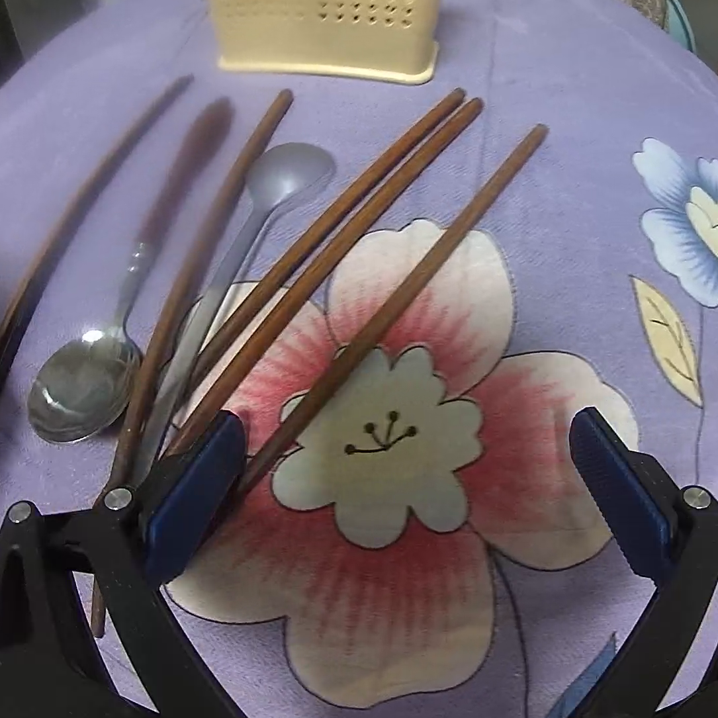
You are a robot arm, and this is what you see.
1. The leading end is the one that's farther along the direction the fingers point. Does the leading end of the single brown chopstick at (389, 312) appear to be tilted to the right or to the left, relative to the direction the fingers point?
right
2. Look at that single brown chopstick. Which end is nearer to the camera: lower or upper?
lower
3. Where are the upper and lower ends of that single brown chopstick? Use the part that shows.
(546, 126) and (234, 497)
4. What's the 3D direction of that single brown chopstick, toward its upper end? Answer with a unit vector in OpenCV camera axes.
x=0.62, y=-0.75, z=0.24
